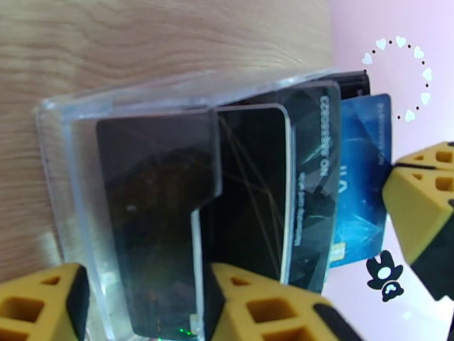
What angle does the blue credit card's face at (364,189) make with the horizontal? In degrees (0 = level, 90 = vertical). 67 degrees
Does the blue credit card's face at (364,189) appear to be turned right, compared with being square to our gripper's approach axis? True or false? false
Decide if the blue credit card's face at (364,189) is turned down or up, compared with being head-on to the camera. down
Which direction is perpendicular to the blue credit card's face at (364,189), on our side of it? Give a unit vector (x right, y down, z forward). [-0.07, 0.28, -0.96]
